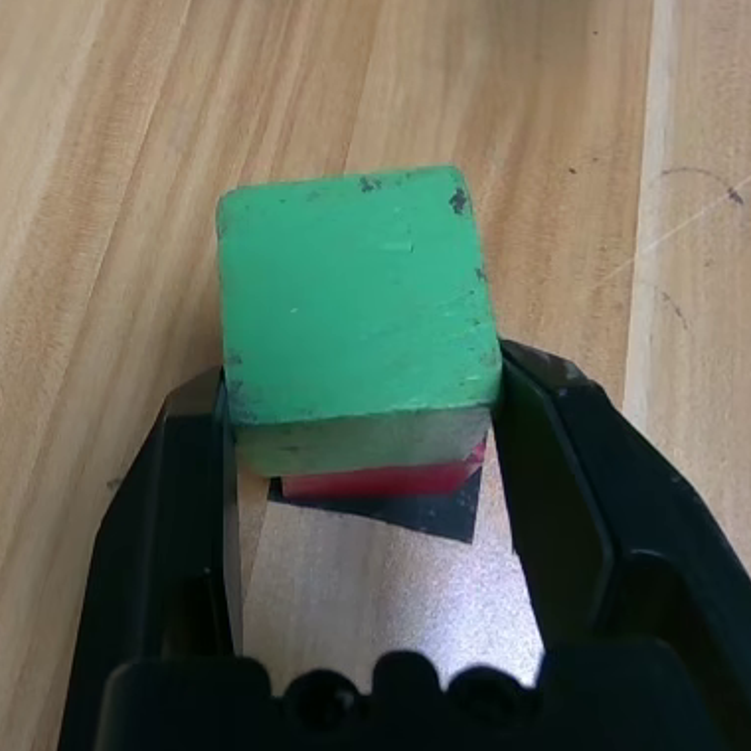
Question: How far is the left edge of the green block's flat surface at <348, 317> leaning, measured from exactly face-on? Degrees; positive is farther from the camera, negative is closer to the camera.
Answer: -1

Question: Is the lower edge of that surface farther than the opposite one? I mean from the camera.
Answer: Nope.

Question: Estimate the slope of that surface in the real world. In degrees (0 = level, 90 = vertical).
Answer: 4°.

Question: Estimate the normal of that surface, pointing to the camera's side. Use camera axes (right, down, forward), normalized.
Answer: [0.04, -0.33, -0.94]

